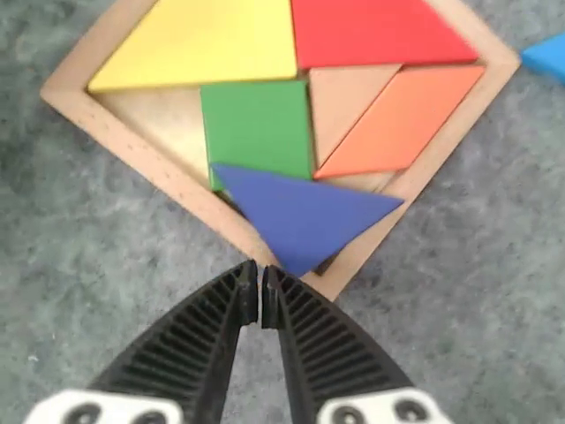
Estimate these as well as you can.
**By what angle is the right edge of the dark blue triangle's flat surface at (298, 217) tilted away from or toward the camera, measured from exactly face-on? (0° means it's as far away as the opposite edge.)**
10 degrees away.

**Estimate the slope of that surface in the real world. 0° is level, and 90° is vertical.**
3 degrees.

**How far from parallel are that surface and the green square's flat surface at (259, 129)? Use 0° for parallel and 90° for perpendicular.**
3 degrees.

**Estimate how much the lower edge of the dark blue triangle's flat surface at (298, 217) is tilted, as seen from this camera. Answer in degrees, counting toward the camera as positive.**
-3

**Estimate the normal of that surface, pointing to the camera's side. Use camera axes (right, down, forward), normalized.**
(0.13, 0.04, -0.99)

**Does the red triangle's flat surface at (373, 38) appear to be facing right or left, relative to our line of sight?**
Right.

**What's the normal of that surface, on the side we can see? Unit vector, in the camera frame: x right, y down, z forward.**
(0.15, 0.08, -0.99)

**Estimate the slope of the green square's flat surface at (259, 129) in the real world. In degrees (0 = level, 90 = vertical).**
3 degrees.

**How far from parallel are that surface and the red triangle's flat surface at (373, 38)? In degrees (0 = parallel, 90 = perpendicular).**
3 degrees.

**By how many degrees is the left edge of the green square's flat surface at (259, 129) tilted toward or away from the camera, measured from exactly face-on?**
3 degrees toward.

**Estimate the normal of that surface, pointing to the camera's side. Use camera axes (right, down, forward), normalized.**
(0.10, 0.08, -0.99)

